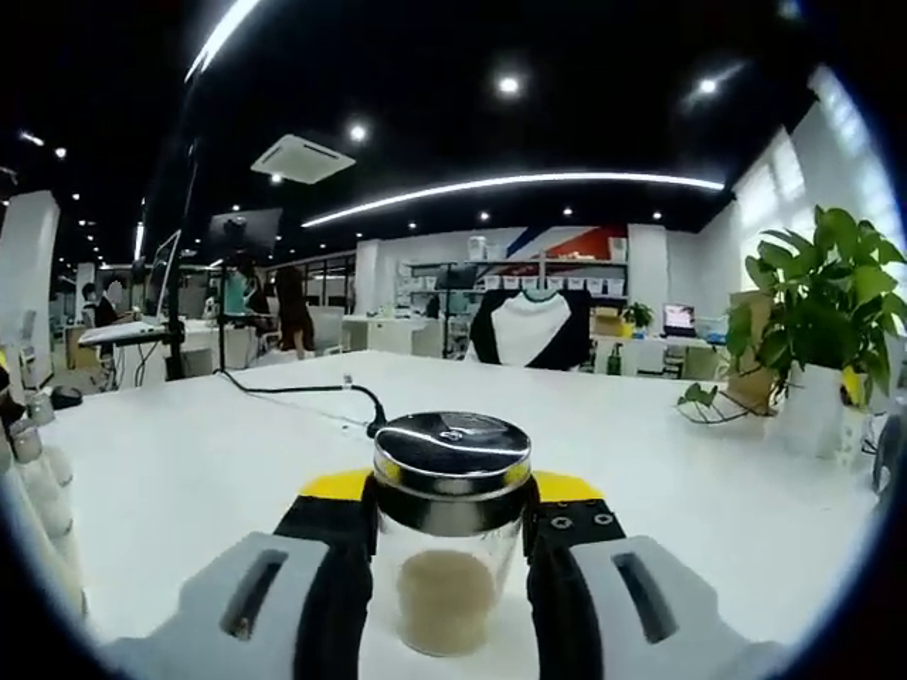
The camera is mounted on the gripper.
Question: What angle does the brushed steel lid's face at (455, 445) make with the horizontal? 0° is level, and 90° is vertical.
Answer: 5 degrees

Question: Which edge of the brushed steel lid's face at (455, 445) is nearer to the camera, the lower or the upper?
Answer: lower

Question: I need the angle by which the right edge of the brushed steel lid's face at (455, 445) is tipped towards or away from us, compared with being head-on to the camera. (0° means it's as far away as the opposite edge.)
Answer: away by 5 degrees

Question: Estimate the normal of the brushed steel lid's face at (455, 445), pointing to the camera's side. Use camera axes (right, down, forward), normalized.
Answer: [0.04, -0.98, -0.18]

